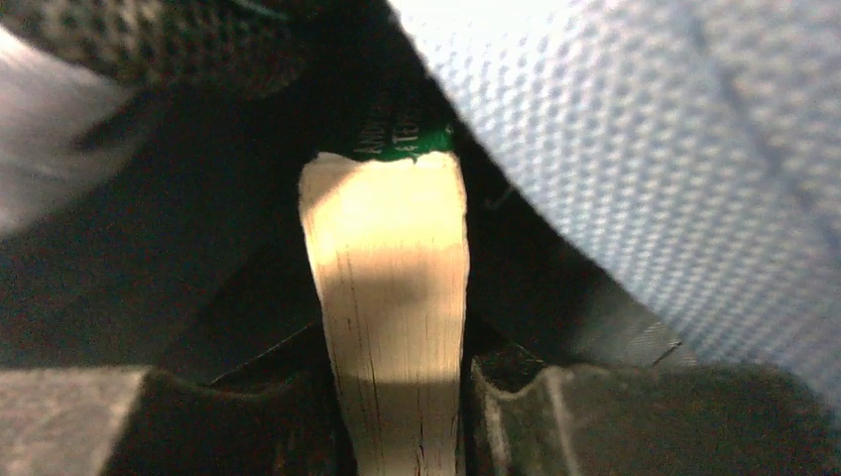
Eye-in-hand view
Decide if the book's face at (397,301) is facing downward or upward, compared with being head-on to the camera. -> downward
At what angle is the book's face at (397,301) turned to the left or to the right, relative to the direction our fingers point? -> to the right by 2 degrees
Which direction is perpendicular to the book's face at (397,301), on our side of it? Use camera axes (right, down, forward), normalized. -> x=0.03, y=0.44, z=-0.90
